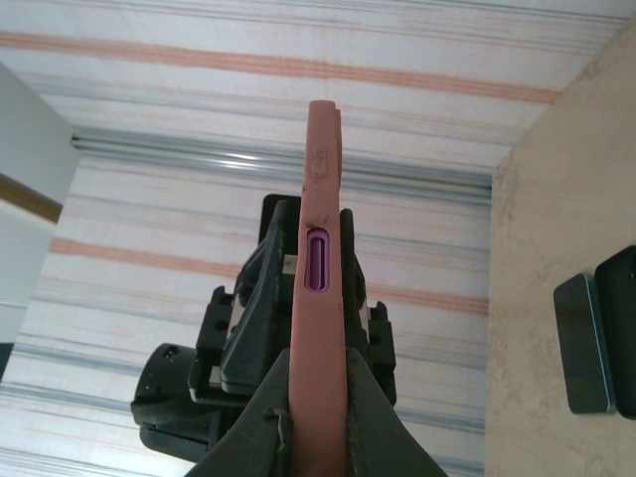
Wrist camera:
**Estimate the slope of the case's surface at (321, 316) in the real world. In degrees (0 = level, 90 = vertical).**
90 degrees.

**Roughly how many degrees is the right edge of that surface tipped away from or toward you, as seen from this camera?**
3 degrees away.

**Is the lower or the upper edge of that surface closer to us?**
Lower.

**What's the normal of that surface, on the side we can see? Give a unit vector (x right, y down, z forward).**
x=0.03, y=-0.69, z=-0.72

